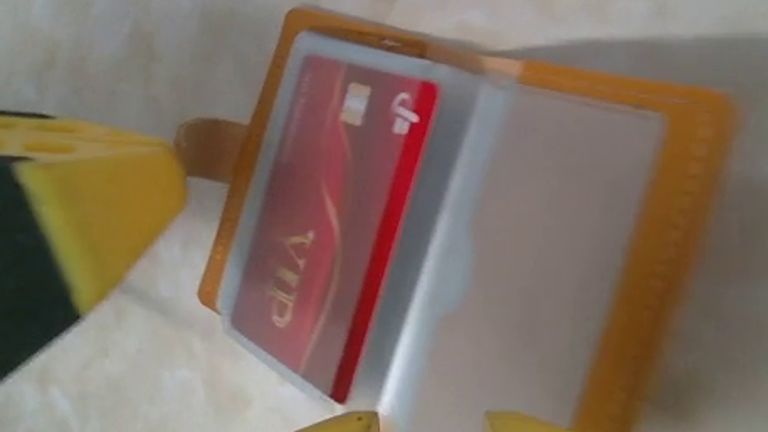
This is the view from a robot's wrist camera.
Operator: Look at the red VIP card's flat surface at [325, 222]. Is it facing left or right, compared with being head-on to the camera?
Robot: left
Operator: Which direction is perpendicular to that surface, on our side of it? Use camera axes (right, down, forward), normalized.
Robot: (-0.68, -0.08, -0.73)
